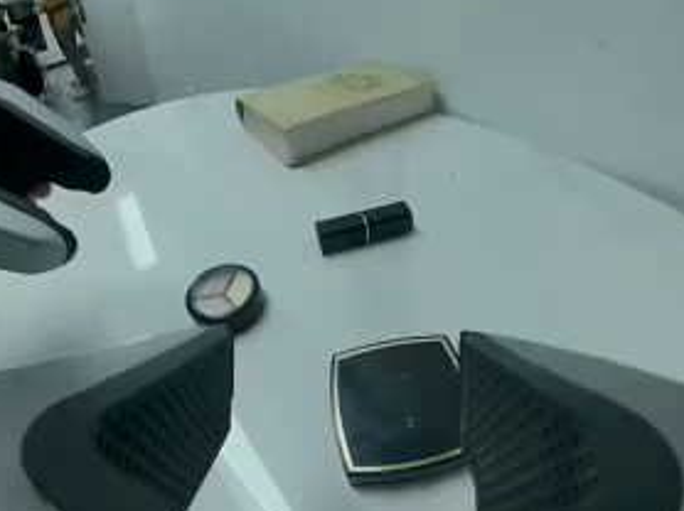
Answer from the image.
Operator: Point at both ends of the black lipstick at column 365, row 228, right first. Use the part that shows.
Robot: column 413, row 215 and column 318, row 240
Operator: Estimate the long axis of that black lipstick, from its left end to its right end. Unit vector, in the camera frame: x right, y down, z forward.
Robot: [0.96, -0.25, 0.11]
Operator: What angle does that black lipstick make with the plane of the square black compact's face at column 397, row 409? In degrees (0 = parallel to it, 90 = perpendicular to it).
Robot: 0 deg.
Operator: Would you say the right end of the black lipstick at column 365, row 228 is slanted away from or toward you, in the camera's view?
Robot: Away.
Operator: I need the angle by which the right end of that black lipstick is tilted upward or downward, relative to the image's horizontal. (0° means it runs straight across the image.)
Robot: 14 deg up.
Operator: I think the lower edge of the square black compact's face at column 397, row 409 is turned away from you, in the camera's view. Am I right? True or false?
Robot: False.
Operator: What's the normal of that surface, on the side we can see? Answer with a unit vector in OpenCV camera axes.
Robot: [-0.10, -0.72, -0.69]
